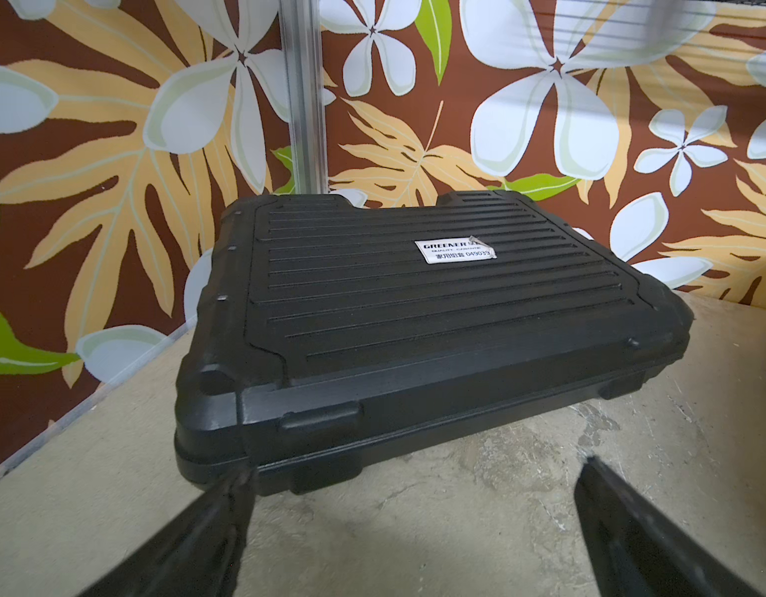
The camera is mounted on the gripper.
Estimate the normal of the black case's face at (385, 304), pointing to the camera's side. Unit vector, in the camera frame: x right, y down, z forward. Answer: [0.04, -0.81, -0.59]
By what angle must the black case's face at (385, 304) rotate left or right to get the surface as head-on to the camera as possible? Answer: Turn it 4° left.
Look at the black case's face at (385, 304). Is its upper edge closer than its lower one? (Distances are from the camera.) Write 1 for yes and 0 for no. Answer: 0
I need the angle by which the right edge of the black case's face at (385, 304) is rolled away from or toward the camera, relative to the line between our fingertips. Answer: 6° away.
